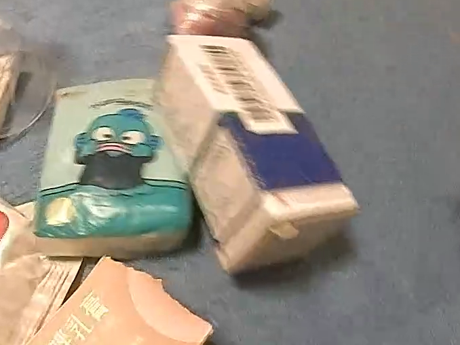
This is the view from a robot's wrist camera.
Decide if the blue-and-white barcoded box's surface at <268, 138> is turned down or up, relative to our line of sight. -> up
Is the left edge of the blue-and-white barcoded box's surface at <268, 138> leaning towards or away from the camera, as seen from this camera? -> towards
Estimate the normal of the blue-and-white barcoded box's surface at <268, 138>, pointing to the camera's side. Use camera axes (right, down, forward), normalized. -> (0.40, -0.58, -0.71)
